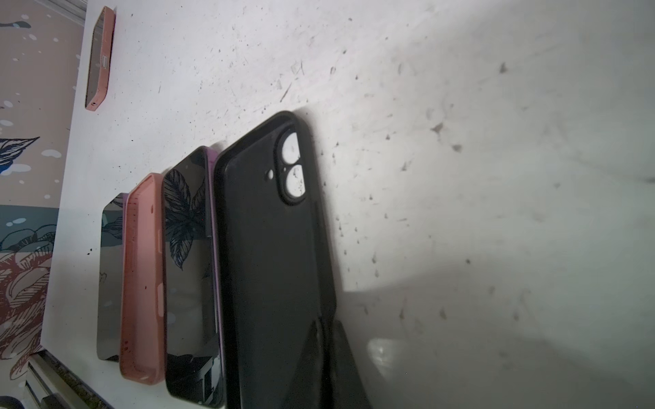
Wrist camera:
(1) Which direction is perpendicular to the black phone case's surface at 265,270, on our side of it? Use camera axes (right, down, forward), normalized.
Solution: (-0.55, -0.09, -0.83)
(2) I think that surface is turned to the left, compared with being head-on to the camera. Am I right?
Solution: Yep
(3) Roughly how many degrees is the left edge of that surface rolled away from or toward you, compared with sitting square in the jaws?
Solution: Away by 34°
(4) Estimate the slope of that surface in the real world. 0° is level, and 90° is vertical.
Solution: 1°
